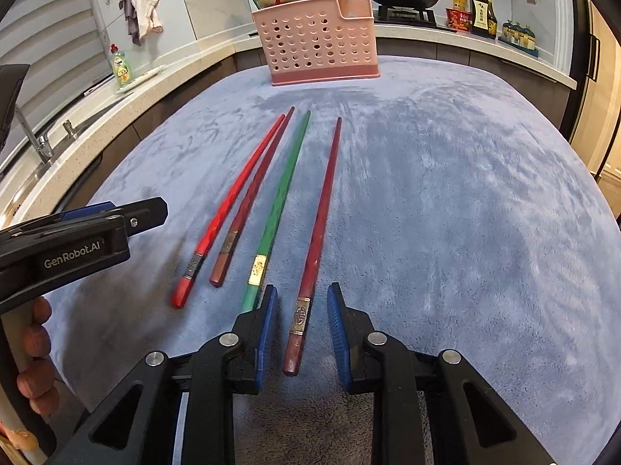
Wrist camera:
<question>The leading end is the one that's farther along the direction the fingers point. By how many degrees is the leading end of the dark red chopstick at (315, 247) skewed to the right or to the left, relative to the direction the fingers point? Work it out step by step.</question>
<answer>Ends: upper (339, 117); lower (288, 375)
Axis, lower to upper (right, down, forward): (0.17, -0.77, 0.61)
Fingers: (-0.03, -0.26, 0.97)
Result: 14° right</answer>
